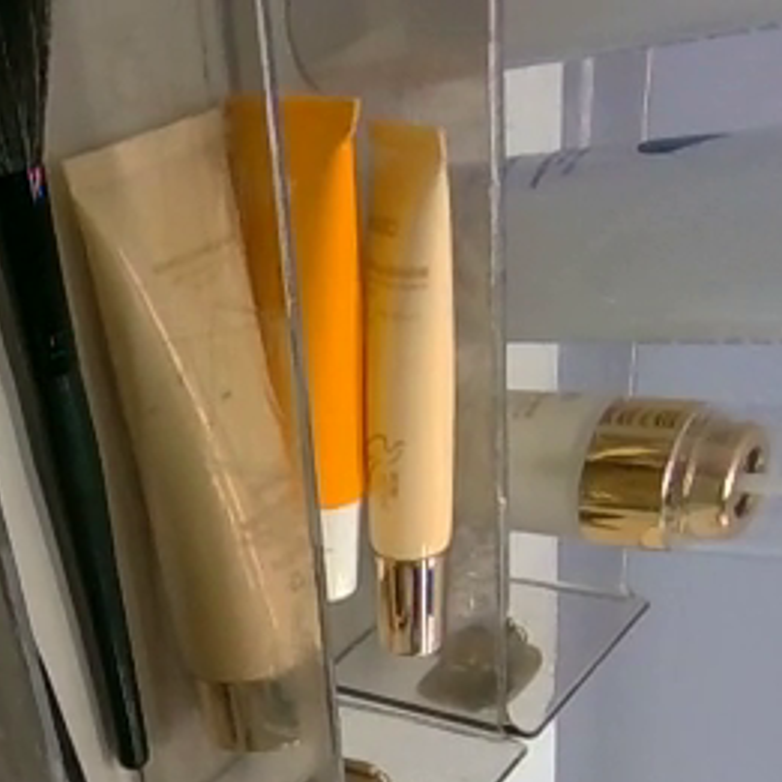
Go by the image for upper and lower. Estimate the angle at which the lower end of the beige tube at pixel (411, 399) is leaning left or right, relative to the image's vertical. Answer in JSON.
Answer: {"direction": "none", "degrees": 0}
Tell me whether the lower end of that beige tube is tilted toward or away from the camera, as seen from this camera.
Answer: Away.
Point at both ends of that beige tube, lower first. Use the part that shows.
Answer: (411, 654) and (411, 118)
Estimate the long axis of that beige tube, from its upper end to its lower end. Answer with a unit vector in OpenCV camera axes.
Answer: x=0.05, y=0.93, z=0.35
